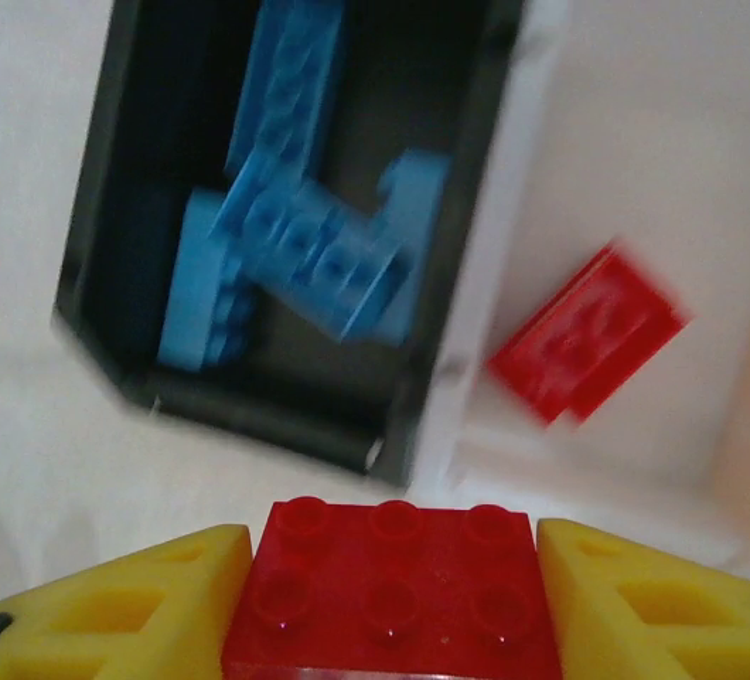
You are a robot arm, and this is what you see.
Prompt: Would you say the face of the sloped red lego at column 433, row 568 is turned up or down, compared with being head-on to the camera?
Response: Up.

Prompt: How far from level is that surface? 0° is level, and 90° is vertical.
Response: 57 degrees.

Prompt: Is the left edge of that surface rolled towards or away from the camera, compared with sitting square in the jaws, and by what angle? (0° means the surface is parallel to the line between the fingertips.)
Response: 2 degrees away.

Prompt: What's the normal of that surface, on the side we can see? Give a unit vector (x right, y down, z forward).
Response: [-0.07, -0.81, -0.59]

